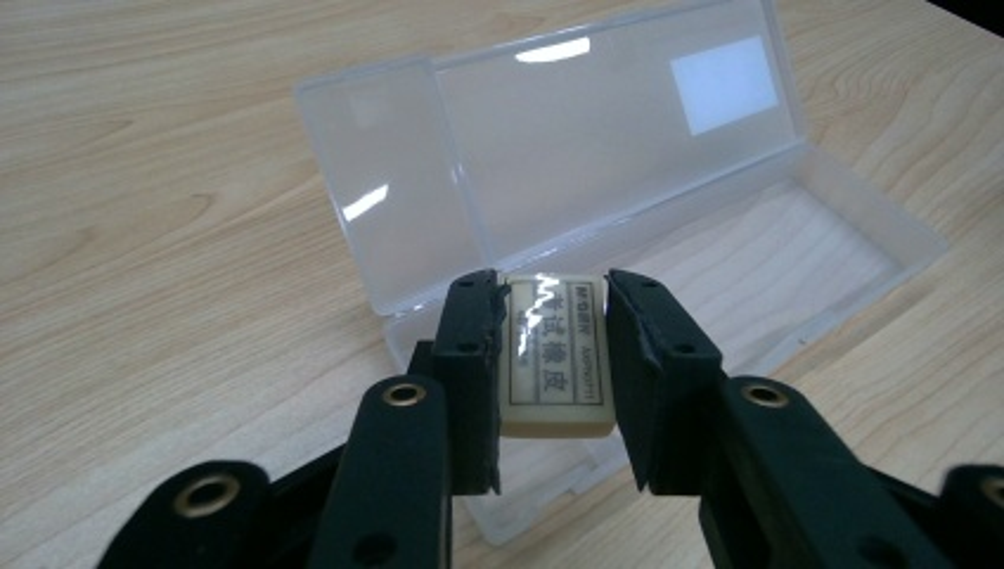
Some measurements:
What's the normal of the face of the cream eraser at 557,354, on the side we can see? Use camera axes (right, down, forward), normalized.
x=0.02, y=-0.59, z=-0.80
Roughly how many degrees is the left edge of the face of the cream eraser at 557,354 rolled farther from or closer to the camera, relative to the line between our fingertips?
1° closer to the camera
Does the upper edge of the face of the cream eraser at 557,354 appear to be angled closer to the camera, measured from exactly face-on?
Nope
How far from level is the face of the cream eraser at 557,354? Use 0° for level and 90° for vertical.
4°
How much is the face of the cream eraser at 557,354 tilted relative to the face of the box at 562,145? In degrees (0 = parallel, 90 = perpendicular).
45°
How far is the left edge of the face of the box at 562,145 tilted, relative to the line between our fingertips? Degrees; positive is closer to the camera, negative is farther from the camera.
26
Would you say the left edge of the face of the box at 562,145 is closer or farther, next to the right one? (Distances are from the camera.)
Closer
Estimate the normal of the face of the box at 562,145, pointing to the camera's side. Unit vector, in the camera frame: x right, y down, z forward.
x=0.44, y=0.03, z=-0.90
